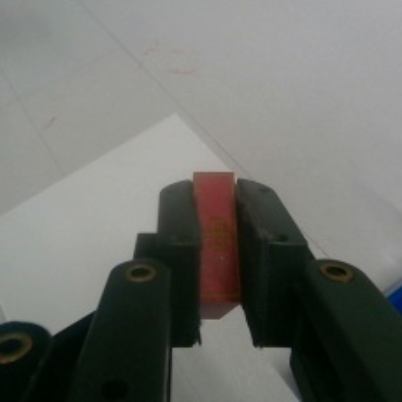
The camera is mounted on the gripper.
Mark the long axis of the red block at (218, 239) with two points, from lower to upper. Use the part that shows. (224, 309) and (213, 171)
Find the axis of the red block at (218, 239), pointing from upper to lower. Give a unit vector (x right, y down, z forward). (0.05, 0.88, -0.47)
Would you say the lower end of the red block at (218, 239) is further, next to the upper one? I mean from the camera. No.
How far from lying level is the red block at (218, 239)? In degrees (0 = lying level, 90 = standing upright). 3°.
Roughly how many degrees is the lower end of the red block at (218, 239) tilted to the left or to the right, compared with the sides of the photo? 4° to the right.
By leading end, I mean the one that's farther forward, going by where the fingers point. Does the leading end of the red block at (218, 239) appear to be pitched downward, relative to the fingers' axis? No.
